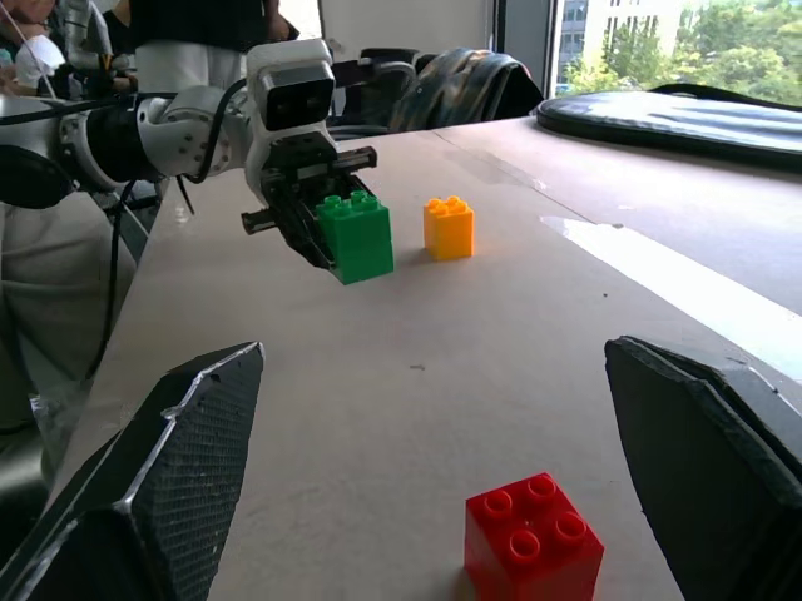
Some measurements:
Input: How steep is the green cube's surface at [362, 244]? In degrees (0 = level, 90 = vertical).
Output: 87 degrees
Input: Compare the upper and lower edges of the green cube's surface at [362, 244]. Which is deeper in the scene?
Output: lower
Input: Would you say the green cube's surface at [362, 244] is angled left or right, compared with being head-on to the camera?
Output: right
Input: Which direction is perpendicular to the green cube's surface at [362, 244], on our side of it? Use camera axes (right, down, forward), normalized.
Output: [0.29, 0.42, -0.86]
